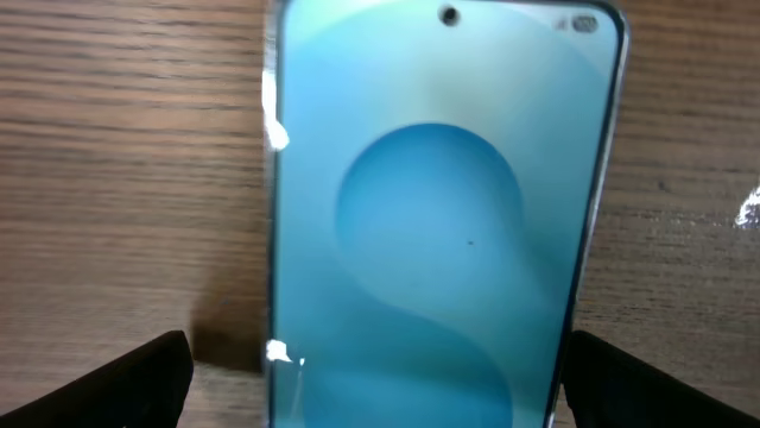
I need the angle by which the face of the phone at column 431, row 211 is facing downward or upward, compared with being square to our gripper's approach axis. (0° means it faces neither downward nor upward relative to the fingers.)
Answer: up by 14 degrees
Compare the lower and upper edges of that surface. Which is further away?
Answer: lower
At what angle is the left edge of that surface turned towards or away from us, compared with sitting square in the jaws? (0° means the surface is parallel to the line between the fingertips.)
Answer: away by 1 degree
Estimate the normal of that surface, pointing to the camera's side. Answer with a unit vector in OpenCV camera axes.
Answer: x=-0.02, y=0.20, z=-0.98
